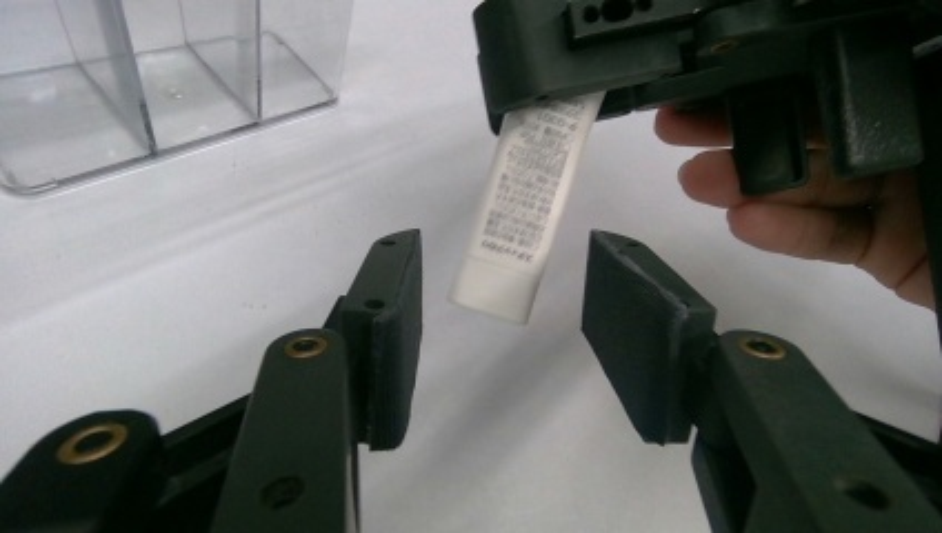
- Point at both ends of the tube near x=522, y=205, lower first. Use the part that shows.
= x=489, y=314 and x=558, y=88
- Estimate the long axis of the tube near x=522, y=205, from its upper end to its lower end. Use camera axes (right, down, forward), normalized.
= (-0.29, 0.95, 0.08)
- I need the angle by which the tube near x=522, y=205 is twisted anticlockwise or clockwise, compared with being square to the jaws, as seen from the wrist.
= Clockwise by 17 deg.
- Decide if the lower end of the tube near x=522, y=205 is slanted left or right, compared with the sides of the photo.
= Left.
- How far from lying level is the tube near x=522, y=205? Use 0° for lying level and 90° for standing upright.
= 44 deg.
